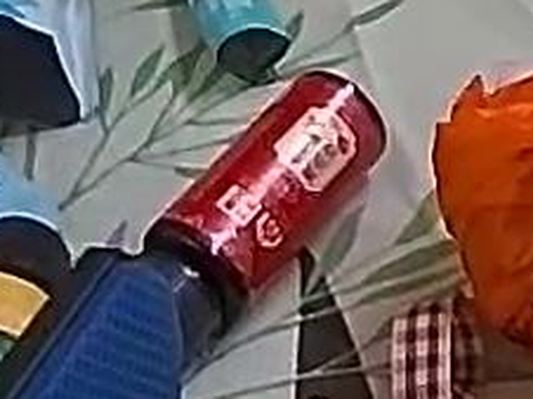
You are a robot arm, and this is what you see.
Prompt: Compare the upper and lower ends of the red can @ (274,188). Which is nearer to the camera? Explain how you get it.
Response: Ends: upper (362,91); lower (187,285)
Axis, lower to upper (right, down, forward): (0.57, -0.62, 0.53)
Result: the lower end

